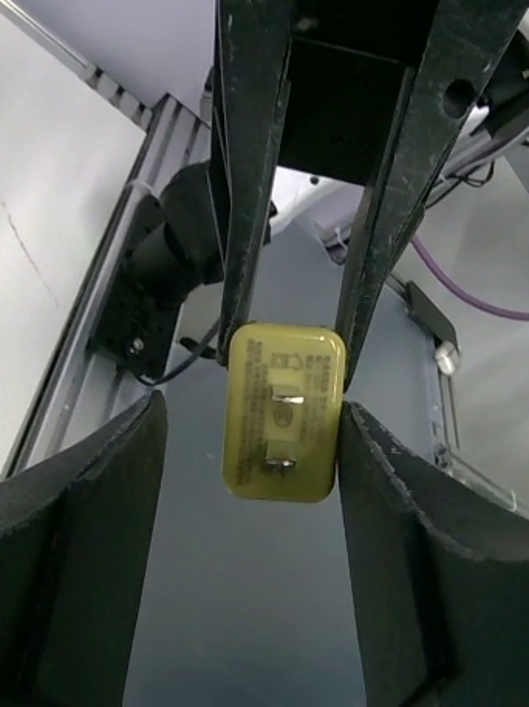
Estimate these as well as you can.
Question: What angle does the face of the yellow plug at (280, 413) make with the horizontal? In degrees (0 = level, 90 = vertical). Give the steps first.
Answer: Normal (right, down, forward): [-0.02, 0.09, -1.00]
Up: [0.68, -0.42, -0.60]
Result: 56°

